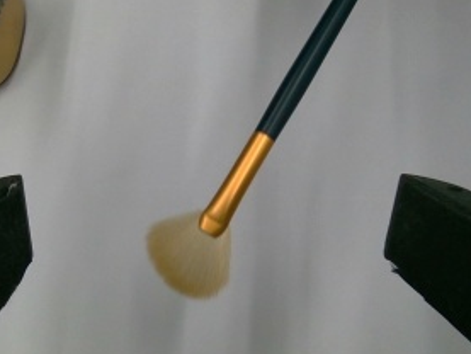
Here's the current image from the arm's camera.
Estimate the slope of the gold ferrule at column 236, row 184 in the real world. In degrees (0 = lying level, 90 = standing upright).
6 degrees
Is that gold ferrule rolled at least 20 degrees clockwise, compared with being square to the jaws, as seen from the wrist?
yes
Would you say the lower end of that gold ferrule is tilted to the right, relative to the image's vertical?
no
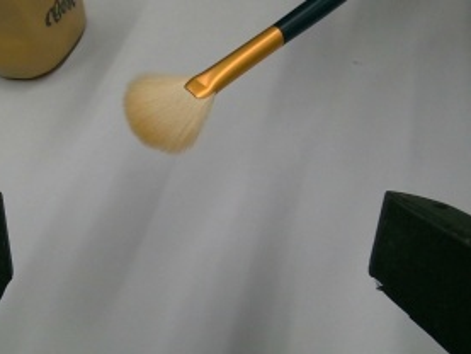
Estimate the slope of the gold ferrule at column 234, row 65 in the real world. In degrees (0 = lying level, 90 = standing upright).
4 degrees
